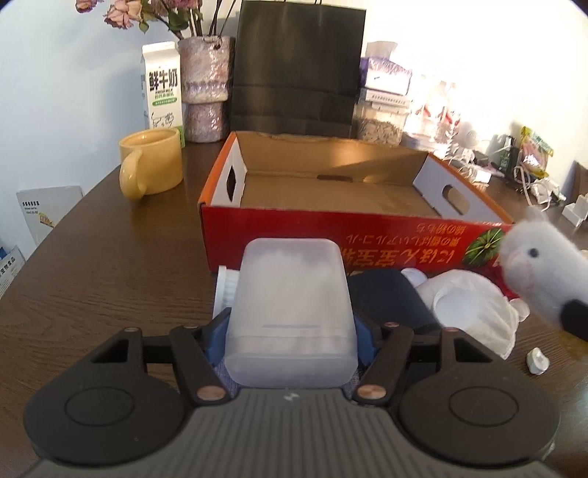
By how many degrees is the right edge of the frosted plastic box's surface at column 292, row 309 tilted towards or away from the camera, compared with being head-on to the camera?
0 degrees

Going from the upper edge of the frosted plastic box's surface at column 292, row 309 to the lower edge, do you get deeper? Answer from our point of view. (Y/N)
N

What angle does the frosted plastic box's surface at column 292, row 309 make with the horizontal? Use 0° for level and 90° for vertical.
5 degrees

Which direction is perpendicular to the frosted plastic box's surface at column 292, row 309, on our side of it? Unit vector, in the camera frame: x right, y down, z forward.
(0.00, -0.77, -0.63)

